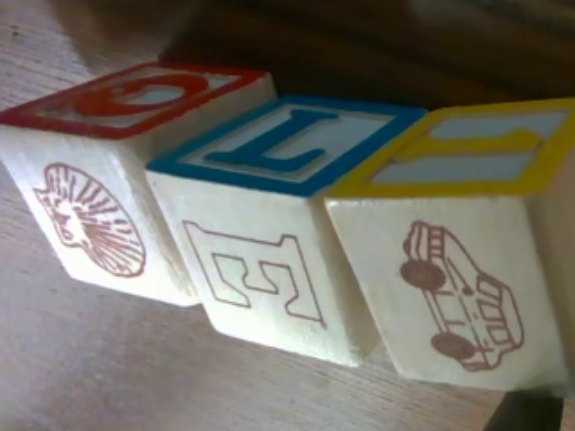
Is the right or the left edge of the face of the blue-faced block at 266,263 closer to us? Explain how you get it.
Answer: Normal (right, down, forward): x=-0.63, y=0.50, z=-0.60
Result: the right edge
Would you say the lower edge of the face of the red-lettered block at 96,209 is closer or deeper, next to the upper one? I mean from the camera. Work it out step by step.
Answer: Normal (right, down, forward): x=-0.62, y=0.50, z=-0.61
Result: deeper
